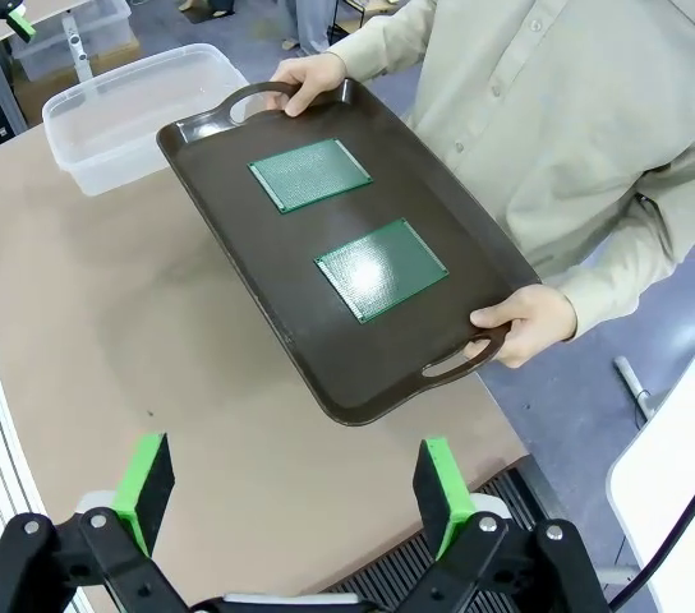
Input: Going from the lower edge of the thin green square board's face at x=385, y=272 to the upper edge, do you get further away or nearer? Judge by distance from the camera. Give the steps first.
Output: Normal (right, down, forward): x=0.22, y=-0.44, z=-0.87
Result: further away
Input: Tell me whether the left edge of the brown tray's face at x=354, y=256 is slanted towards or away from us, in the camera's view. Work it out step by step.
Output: Normal (right, down, forward): x=0.22, y=-0.44, z=-0.87
Result: towards
